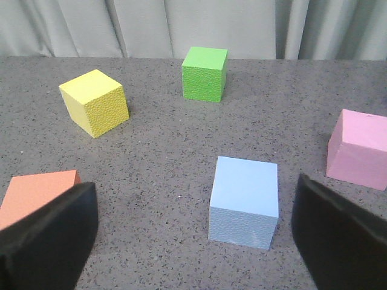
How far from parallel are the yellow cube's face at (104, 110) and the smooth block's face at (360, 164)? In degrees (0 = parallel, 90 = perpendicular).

67°

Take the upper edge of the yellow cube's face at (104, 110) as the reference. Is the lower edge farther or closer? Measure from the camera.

farther

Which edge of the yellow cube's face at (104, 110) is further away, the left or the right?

right

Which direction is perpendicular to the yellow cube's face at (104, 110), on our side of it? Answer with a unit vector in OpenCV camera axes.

[0.72, 0.49, -0.50]

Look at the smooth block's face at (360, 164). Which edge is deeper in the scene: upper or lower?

lower

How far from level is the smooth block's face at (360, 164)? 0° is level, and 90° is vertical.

90°

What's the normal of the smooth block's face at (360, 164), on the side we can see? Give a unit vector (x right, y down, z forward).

[-0.36, 0.67, -0.65]

